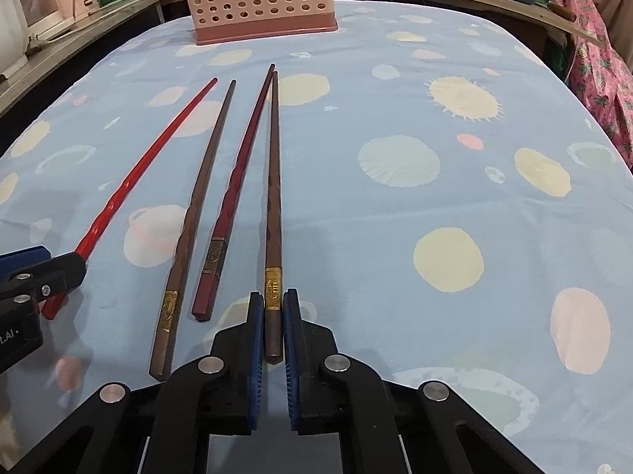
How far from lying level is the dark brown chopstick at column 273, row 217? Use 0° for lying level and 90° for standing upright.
2 degrees

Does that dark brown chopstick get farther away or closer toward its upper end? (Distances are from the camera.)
farther away

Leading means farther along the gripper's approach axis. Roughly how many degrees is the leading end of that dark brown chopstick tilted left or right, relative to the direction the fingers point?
0 degrees

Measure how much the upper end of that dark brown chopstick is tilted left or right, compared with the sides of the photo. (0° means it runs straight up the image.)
1 degree right

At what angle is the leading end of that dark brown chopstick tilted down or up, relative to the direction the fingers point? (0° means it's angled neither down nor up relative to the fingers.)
35 degrees up

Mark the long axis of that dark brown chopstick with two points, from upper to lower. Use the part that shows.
column 275, row 71 and column 272, row 364

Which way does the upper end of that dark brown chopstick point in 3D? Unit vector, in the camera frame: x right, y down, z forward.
x=-0.08, y=-0.79, z=0.61

